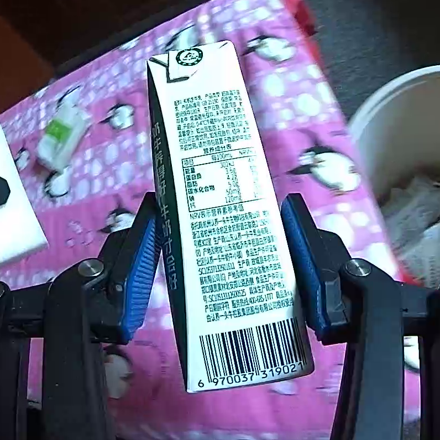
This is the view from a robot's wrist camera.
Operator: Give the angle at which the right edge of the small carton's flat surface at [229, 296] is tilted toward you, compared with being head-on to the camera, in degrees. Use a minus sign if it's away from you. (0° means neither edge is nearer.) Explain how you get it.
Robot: Normal (right, down, forward): [-0.03, -0.24, -0.97]
Result: 0
